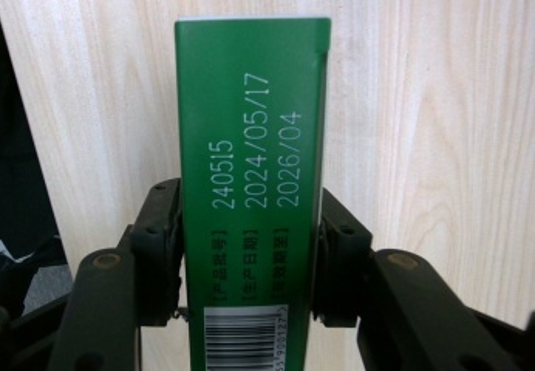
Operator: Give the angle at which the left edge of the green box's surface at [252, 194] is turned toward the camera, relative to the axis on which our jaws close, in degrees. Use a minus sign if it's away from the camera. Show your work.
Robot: Normal (right, down, forward): x=0.18, y=0.29, z=-0.94
Line between the fingertips: x=0.98, y=0.01, z=0.18
Result: 0
